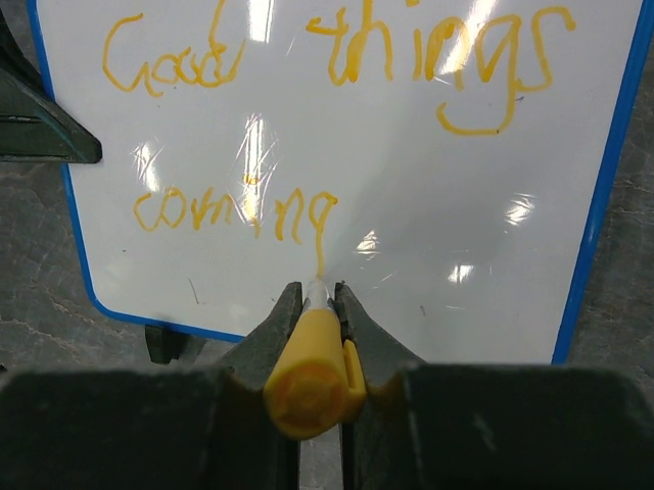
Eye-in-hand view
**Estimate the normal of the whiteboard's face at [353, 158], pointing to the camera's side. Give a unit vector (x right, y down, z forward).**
x=-0.31, y=0.33, z=-0.89

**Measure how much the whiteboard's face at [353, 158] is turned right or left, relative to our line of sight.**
15 deg left

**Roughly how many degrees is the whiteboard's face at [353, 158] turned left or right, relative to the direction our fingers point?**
22 deg left

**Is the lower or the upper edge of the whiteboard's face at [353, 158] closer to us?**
upper

